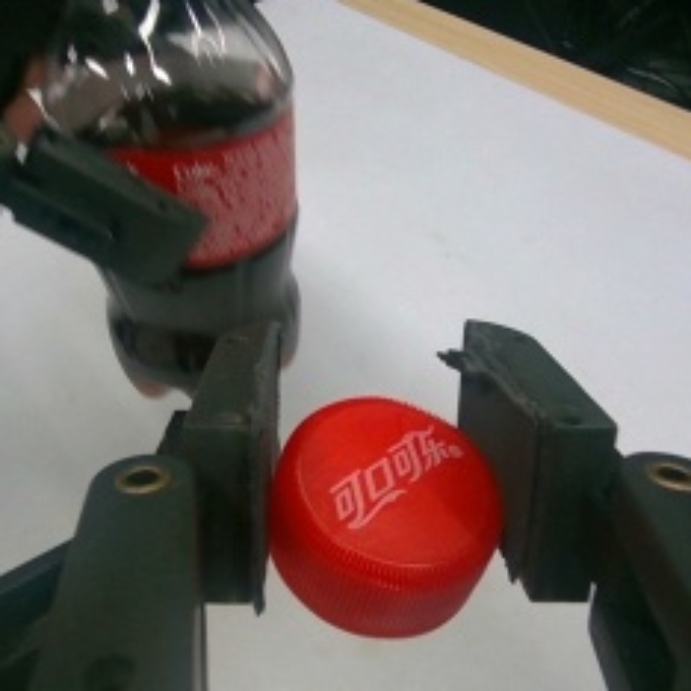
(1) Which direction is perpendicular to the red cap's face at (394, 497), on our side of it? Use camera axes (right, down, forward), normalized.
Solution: x=0.15, y=-0.68, z=-0.71
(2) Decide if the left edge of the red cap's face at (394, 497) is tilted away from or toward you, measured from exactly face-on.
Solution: Toward
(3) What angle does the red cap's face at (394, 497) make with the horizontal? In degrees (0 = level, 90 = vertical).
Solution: 8 deg
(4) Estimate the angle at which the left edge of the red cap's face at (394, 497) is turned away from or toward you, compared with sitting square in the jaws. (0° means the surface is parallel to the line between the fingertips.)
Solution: Toward by 6 deg
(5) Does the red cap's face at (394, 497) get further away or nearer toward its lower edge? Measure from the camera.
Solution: Nearer
